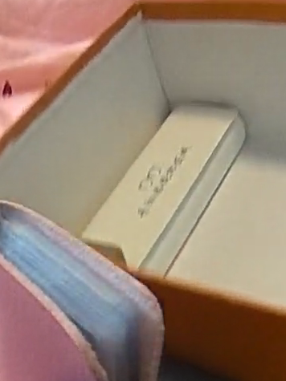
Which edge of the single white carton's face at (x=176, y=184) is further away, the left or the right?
left

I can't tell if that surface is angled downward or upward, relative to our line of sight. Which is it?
up

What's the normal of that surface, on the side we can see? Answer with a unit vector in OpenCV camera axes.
x=-0.32, y=-0.71, z=-0.63

